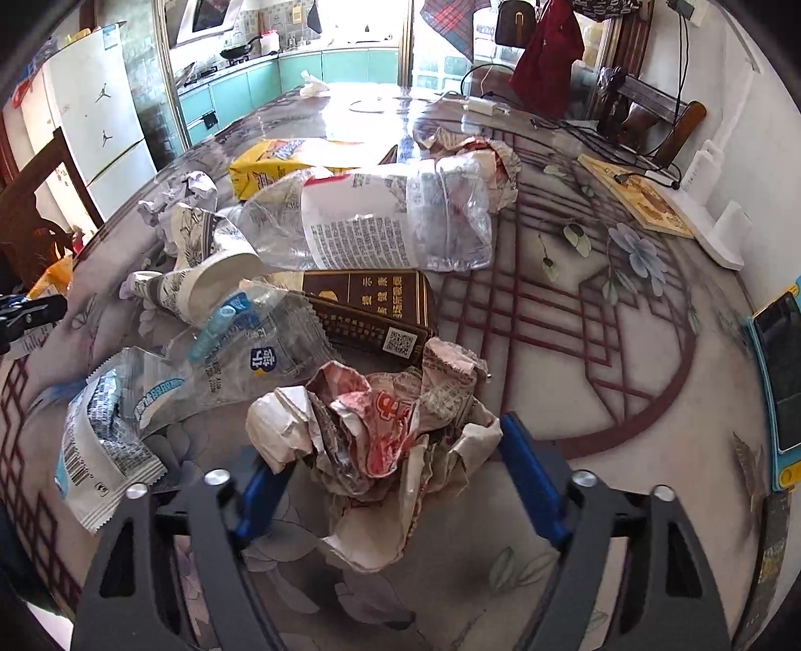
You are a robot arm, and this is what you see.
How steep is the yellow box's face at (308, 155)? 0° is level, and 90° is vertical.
2°
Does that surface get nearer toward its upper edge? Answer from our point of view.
no
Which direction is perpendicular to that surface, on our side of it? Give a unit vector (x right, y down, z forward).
(0.06, -0.56, -0.83)
